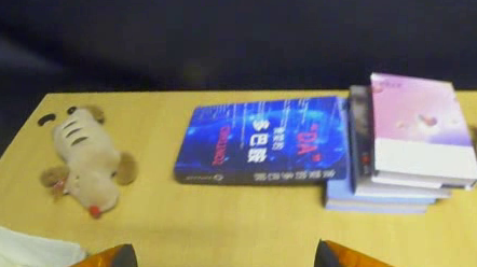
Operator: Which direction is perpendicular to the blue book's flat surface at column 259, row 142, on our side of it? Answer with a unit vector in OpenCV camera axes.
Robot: [-0.22, -0.71, -0.67]
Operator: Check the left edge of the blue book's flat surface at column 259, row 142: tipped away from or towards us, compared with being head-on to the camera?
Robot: Away.
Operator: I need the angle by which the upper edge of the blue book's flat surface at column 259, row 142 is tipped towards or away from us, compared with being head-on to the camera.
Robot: Away by 44°.
